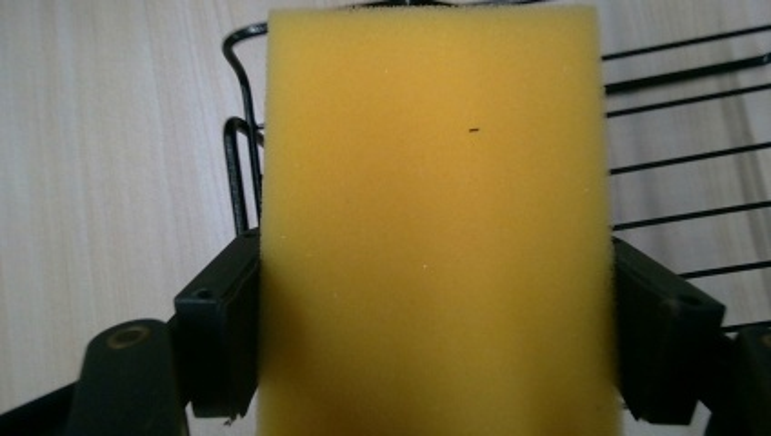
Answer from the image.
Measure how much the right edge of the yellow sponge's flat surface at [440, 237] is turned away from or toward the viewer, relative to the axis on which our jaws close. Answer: toward by 1°
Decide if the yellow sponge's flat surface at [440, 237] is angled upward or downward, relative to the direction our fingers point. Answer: up
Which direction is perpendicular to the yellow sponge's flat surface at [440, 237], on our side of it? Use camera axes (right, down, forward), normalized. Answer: (-0.02, -0.02, -1.00)
